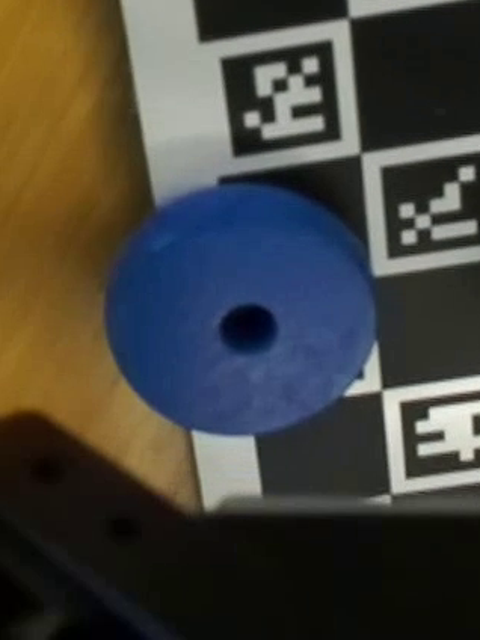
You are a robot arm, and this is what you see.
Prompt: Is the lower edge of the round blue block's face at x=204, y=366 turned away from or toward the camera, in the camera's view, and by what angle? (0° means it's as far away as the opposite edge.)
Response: 32° away

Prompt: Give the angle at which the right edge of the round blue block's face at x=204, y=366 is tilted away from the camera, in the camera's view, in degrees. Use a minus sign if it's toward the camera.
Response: 7

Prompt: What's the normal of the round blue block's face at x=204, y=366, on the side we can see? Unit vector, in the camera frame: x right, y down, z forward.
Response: (0.13, 0.49, -0.86)

